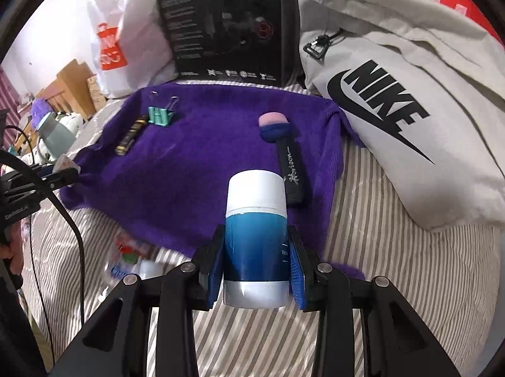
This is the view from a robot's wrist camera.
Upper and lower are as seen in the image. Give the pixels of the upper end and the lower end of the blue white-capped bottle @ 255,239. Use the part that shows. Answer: 254,169 and 257,308
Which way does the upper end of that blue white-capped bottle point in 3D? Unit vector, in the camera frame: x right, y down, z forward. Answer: [-0.01, -0.91, 0.41]
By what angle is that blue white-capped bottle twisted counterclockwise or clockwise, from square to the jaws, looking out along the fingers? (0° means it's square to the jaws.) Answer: Counterclockwise by 2 degrees
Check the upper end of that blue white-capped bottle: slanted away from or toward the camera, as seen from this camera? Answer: Away from the camera
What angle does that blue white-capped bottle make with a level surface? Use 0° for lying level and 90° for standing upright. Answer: 4 degrees
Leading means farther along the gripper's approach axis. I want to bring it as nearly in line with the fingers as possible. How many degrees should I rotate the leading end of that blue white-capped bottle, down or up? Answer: Turn it down by 49 degrees
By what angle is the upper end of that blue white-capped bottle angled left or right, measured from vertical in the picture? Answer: Left by 1 degree
